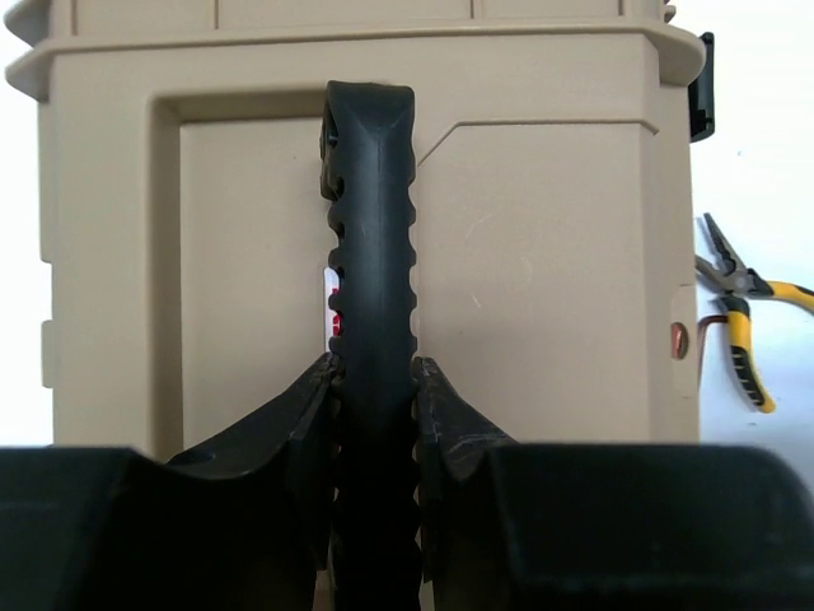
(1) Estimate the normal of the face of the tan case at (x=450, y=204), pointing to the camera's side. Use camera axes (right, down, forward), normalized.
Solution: x=0.01, y=-0.03, z=-1.00
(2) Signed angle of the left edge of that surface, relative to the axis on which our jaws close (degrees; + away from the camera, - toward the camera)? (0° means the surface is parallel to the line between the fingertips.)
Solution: 0
